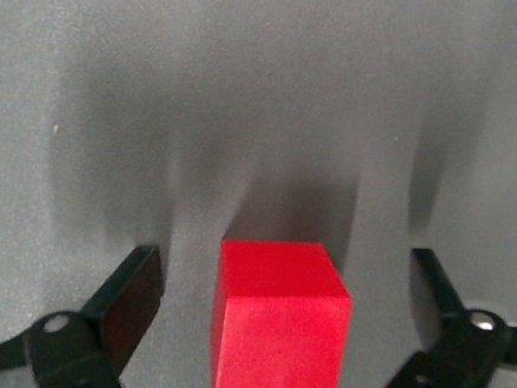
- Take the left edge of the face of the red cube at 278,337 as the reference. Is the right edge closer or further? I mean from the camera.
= further
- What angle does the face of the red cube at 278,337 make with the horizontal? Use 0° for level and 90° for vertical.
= 5 degrees
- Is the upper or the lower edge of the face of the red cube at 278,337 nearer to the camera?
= the upper edge
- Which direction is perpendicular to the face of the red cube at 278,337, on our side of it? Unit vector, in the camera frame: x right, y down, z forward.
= x=0.10, y=0.26, z=-0.96
